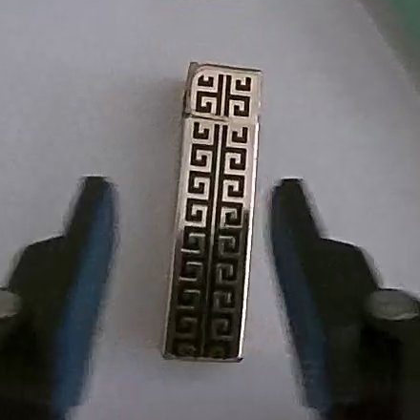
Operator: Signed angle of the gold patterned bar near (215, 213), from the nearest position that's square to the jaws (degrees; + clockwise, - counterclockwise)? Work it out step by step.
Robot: Ends: upper (225, 65); lower (202, 361)
Axis, lower to upper (right, down, forward): [0.07, -0.99, 0.10]
Fingers: [-0.04, -0.52, 0.85]
Result: 6
